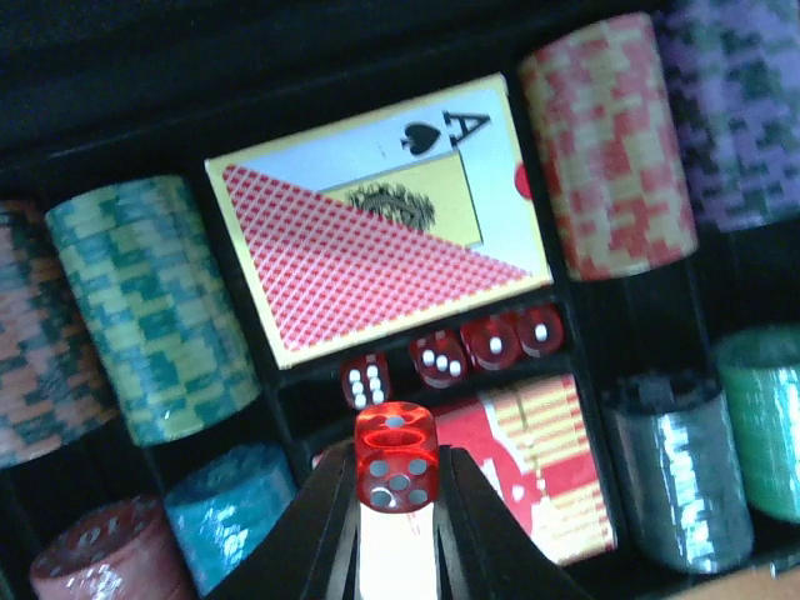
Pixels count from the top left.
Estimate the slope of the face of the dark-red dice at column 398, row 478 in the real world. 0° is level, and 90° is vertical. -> 5 degrees.
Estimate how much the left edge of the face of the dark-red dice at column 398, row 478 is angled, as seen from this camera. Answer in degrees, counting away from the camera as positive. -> -2
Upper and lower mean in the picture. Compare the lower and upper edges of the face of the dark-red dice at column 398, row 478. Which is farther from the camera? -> Lower.
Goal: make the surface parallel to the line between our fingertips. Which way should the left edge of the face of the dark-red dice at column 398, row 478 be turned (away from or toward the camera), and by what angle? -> Turn it away from the camera by 2 degrees.
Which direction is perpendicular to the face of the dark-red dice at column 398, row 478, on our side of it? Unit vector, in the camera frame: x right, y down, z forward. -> [0.04, 0.12, -0.99]
